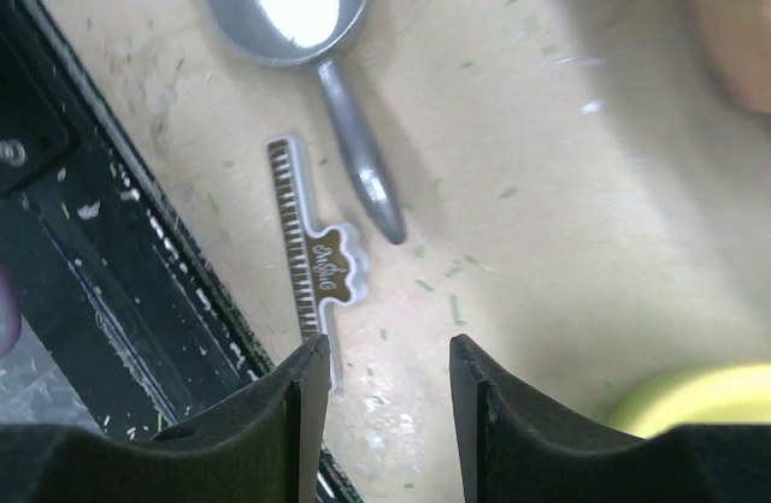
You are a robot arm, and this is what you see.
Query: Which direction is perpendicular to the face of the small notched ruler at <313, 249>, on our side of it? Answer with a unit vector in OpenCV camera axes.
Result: (-0.46, 0.10, -0.88)
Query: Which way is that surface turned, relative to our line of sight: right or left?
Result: left
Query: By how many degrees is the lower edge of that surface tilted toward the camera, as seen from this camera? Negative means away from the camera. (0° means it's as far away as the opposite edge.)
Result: -7
